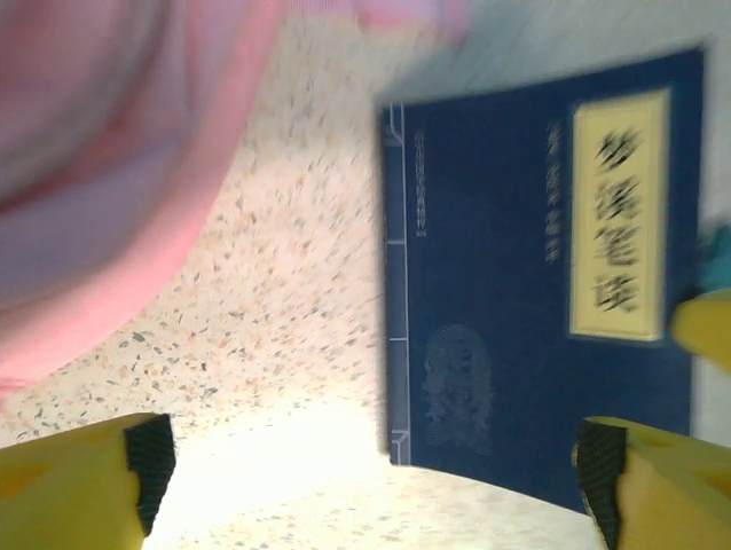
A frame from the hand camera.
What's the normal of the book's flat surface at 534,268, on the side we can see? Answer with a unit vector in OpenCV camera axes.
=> x=-0.58, y=0.10, z=-0.81
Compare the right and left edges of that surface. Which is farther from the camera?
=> the left edge
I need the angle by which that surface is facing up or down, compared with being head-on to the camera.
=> down by 5°
